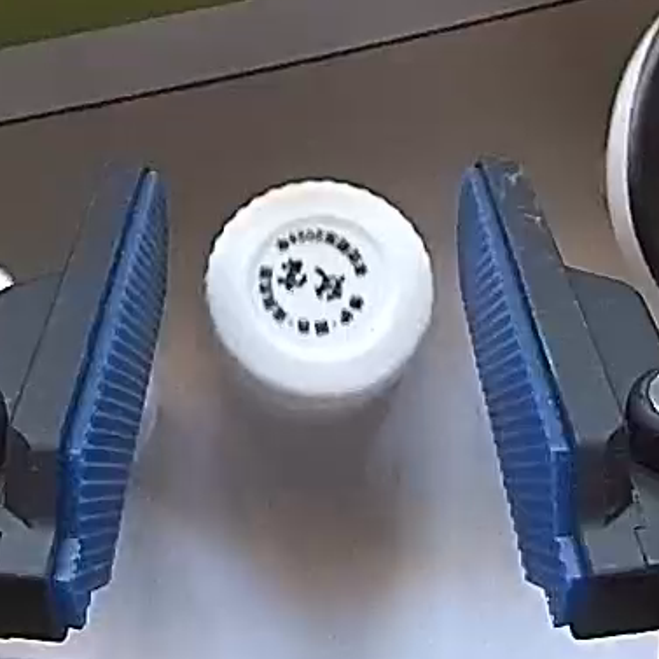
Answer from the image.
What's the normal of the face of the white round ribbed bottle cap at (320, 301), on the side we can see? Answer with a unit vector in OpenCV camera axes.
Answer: (0.11, -0.22, -0.97)
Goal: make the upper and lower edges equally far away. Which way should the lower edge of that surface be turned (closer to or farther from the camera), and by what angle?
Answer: turn it farther from the camera by 14°
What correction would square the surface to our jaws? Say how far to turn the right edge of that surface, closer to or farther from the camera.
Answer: turn it closer to the camera by 5°
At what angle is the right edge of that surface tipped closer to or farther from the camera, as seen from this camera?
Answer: farther from the camera by 6°
